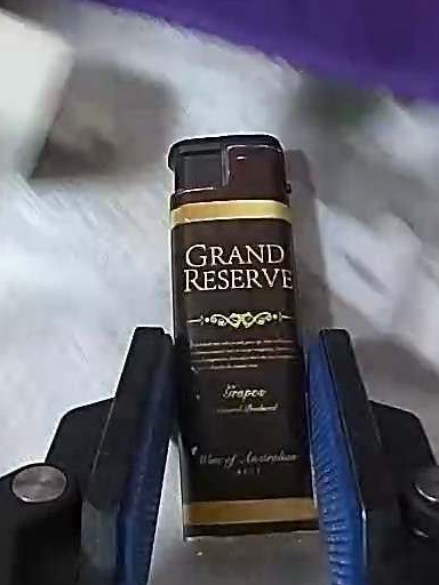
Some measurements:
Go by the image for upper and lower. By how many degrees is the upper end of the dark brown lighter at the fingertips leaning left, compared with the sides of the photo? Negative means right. 7
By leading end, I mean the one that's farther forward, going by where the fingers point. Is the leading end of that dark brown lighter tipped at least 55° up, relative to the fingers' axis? no
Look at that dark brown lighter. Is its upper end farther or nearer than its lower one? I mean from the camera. farther
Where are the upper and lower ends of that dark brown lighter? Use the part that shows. (x=213, y=135) and (x=260, y=536)
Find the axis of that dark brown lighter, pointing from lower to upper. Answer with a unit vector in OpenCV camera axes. (-0.10, -0.93, 0.35)
